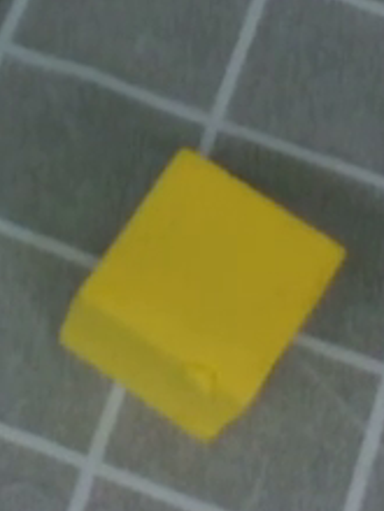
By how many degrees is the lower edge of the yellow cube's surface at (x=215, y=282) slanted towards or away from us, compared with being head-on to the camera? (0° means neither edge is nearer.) 18° towards us
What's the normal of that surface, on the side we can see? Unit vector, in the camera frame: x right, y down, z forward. x=0.19, y=-0.32, z=-0.93
